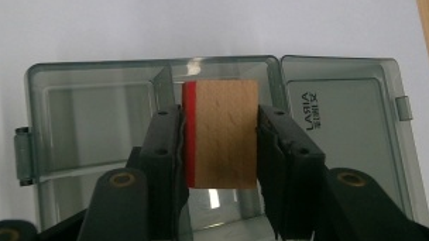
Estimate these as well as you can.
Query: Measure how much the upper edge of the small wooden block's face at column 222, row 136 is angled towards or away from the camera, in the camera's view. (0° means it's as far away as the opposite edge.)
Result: 5° towards
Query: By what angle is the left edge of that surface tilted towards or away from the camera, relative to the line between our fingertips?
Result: 2° towards
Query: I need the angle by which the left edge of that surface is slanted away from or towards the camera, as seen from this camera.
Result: 8° towards
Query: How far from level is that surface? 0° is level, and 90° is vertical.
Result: 19°
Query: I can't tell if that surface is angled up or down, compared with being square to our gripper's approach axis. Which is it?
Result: Up
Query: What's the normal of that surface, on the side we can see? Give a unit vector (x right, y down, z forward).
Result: [0.11, 0.04, -0.99]
